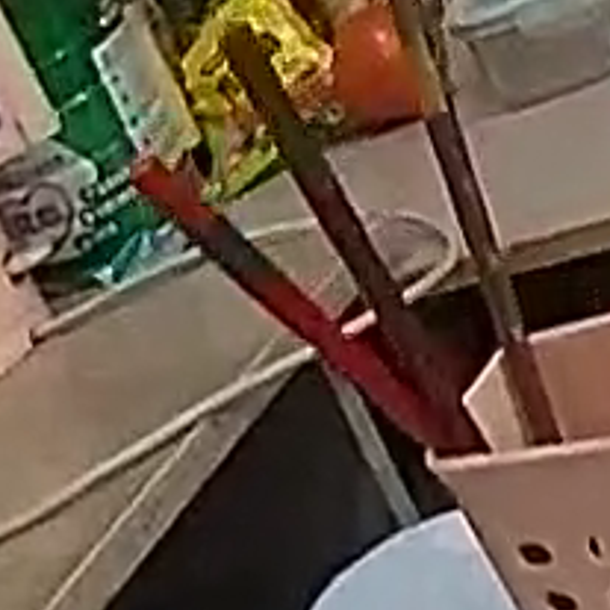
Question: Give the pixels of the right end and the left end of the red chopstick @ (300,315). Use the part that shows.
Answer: (465,464) and (136,164)

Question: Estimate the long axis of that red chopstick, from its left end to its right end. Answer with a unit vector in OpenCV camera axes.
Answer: x=0.66, y=0.60, z=0.45

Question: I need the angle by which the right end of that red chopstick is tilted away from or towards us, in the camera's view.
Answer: away by 27 deg

